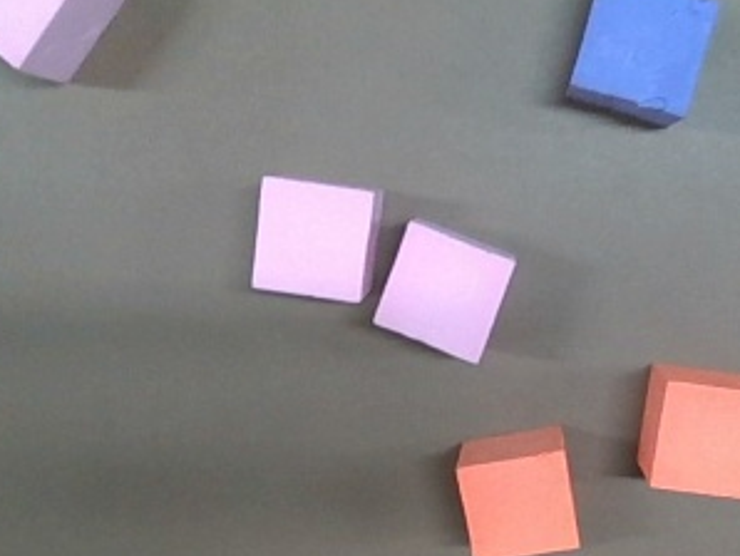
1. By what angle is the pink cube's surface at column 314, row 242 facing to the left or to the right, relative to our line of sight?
10° left
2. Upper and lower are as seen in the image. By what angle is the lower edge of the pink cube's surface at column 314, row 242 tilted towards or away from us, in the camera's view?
2° away
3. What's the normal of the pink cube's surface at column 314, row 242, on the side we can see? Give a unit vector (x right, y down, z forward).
x=-0.12, y=0.07, z=-0.99
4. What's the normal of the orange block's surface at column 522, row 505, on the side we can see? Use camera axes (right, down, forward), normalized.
x=-0.15, y=0.08, z=-0.99
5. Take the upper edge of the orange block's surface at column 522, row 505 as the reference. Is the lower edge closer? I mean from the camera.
No
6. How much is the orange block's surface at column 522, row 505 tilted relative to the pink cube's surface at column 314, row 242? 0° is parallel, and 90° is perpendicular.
2°
